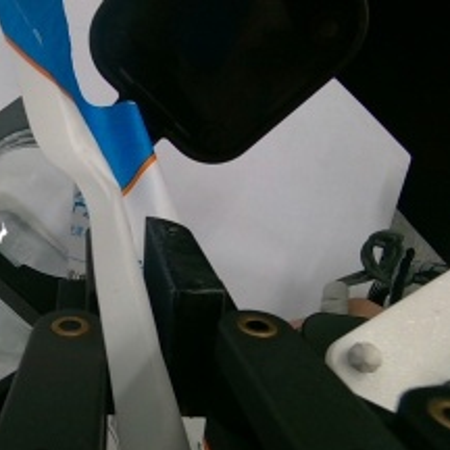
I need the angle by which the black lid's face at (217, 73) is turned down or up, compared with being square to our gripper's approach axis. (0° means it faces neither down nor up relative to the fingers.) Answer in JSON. {"direction": "down", "degrees": 19}
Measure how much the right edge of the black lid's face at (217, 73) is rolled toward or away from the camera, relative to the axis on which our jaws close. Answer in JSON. {"direction": "toward", "degrees": 27}
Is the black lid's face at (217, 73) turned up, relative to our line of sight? Nope.
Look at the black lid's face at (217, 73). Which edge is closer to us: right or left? The right edge.
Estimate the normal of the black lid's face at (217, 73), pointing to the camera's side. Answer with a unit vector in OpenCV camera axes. x=-0.23, y=0.49, z=-0.84
